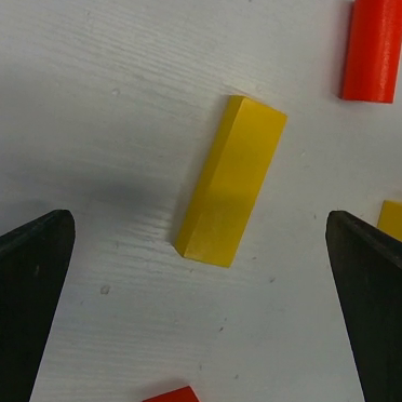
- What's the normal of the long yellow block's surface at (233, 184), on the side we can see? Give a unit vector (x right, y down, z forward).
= [0.36, 0.27, -0.89]
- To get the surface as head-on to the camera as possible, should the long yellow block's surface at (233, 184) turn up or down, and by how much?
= turn it up by 15°
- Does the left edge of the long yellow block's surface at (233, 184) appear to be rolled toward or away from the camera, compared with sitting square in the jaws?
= toward
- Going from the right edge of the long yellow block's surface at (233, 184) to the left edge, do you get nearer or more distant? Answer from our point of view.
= nearer
